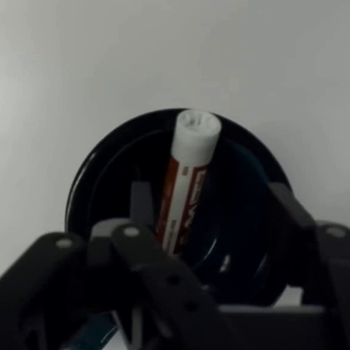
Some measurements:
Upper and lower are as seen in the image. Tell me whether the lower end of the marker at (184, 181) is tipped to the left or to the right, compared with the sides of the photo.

left

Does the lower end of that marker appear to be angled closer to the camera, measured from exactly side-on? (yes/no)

no

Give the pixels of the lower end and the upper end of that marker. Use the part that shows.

(165, 252) and (204, 111)

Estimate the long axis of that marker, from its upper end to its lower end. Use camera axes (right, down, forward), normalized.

(-0.19, 0.74, 0.65)

